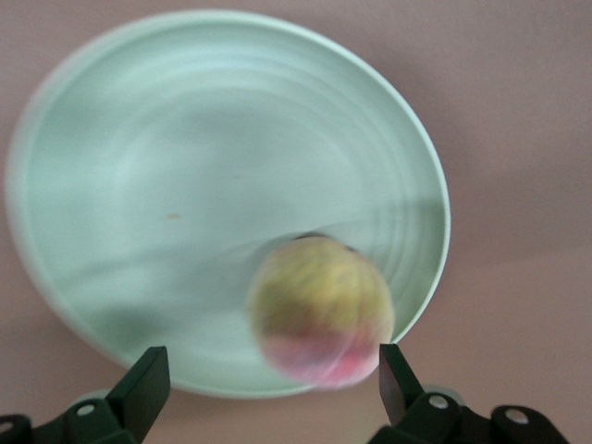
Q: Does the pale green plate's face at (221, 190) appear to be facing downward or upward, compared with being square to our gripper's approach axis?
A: Down.
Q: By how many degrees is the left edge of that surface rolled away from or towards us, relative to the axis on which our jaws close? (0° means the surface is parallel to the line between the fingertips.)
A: Away by 1°.
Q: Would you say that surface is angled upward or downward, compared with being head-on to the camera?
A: Down.
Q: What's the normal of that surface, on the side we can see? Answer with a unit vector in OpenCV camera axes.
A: [-0.02, 0.44, -0.90]
